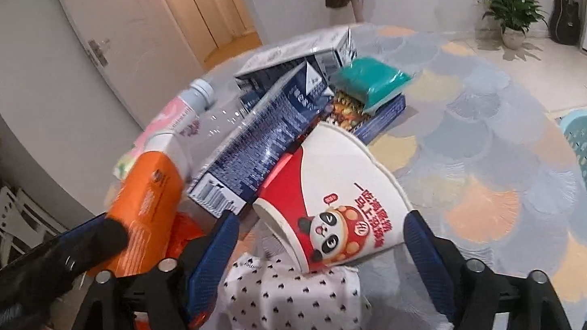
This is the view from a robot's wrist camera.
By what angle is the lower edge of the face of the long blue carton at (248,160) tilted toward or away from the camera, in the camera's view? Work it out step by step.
Normal (right, down, forward): (0.41, -0.02, -0.91)
Result: 2° toward.
